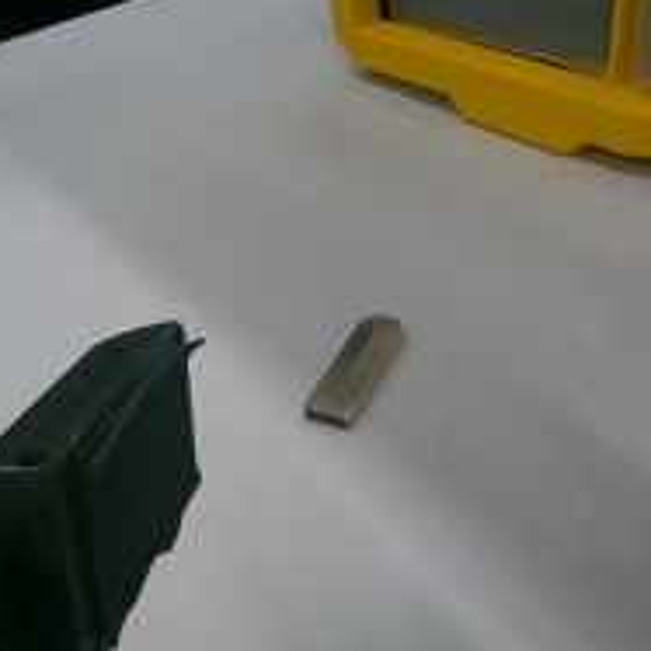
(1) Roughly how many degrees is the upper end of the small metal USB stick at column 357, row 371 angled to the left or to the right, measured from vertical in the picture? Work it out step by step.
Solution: Ends: upper column 391, row 316; lower column 322, row 426
Result: right by 32 deg
